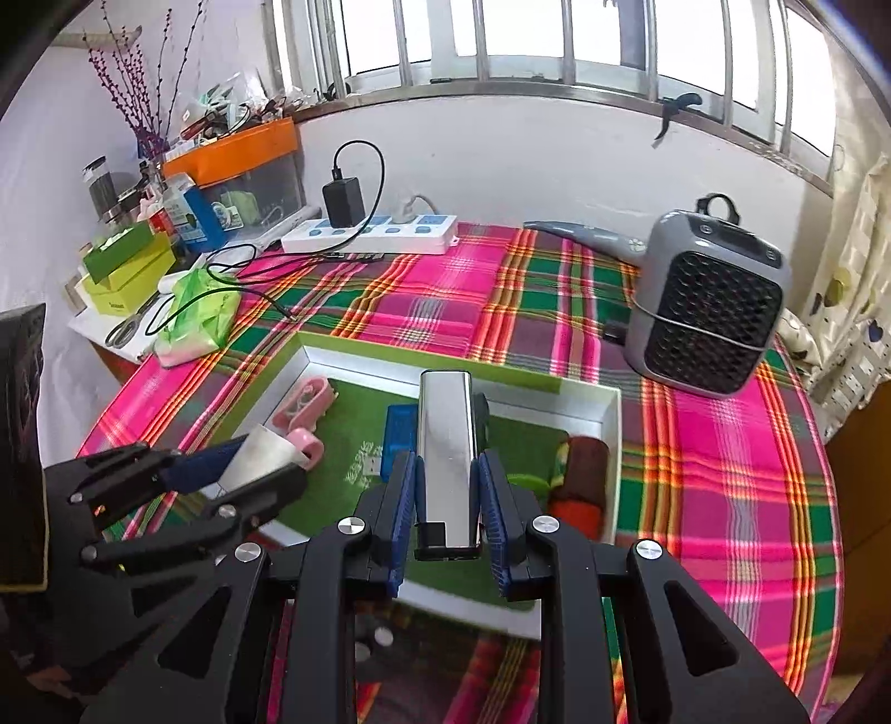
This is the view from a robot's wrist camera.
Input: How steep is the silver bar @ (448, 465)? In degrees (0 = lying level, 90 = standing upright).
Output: 10°.
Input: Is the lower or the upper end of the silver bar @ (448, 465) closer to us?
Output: Lower.
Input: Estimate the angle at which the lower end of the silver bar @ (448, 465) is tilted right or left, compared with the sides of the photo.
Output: 2° right.
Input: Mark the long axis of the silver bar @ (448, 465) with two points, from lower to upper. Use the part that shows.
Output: (451, 559) and (445, 370)
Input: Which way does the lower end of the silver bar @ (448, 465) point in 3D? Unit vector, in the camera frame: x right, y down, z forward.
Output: x=0.03, y=0.81, z=-0.58
